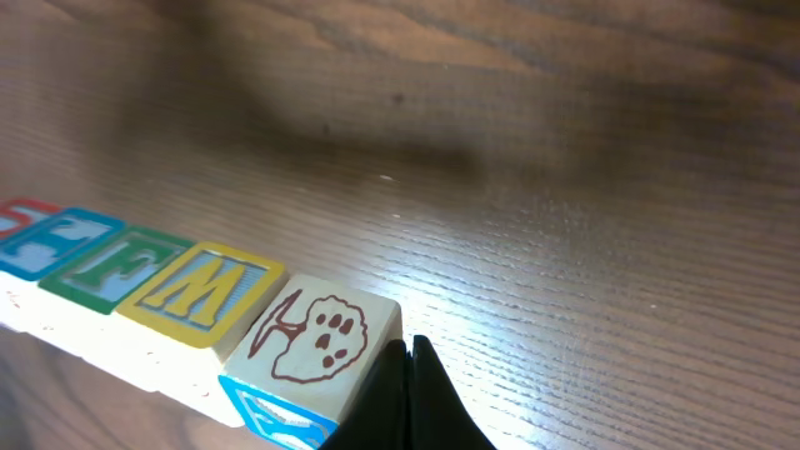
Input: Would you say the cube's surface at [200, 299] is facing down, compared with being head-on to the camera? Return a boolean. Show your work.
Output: Normal (right, down, forward): [-0.06, -0.81, -0.59]
Result: false
